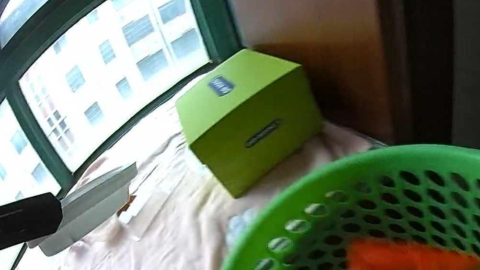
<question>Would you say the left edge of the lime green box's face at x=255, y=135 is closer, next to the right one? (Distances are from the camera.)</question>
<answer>Yes.</answer>
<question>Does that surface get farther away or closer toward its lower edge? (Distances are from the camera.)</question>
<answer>Farther away.</answer>
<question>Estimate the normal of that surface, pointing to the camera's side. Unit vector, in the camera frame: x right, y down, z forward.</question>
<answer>(0.30, 0.32, -0.90)</answer>
